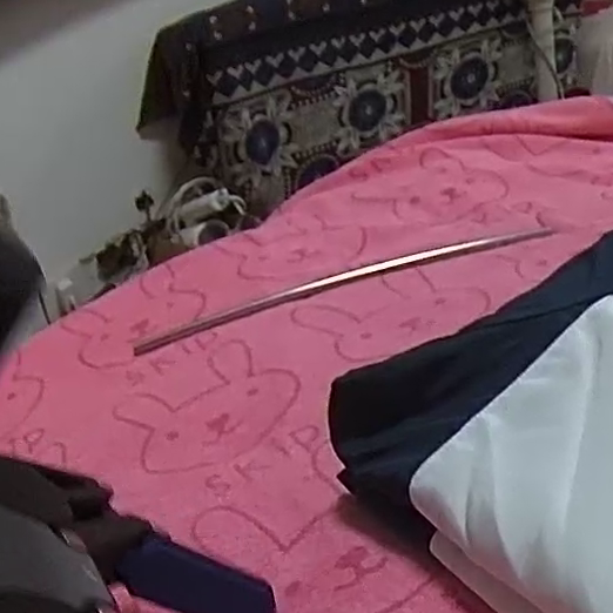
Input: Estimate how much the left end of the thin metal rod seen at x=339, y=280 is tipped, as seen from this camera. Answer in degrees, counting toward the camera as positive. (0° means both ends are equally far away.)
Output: 6
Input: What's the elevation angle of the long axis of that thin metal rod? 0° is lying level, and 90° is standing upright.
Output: 2°
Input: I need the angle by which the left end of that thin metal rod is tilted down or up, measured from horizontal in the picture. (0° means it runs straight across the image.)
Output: Down by 16°
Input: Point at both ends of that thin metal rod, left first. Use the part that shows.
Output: x=133, y=351 and x=553, y=230
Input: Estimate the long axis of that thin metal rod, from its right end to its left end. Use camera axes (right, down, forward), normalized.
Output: [-0.97, 0.24, -0.06]
